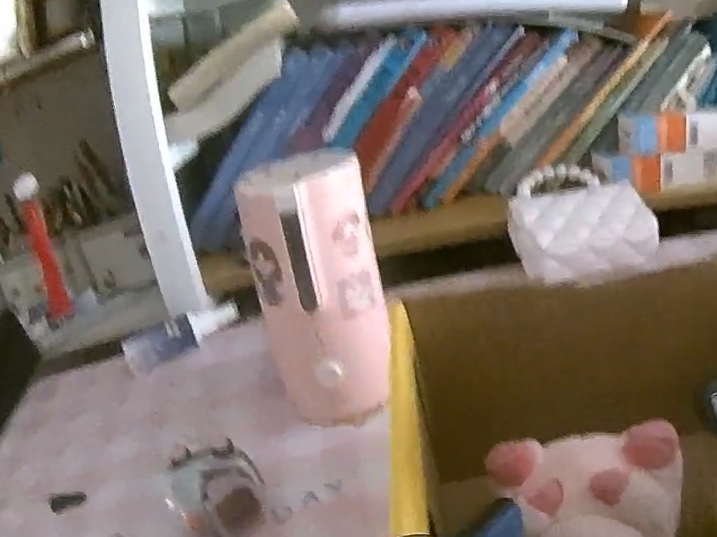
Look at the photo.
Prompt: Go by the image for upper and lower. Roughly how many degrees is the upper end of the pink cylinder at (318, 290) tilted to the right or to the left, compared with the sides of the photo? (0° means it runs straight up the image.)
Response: 12 degrees left.

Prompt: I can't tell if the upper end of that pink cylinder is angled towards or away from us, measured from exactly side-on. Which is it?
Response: Towards.

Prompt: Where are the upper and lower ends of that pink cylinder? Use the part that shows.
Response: (293, 156) and (352, 422)

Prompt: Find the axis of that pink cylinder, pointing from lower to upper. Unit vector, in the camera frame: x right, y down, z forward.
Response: (-0.19, -0.92, -0.33)

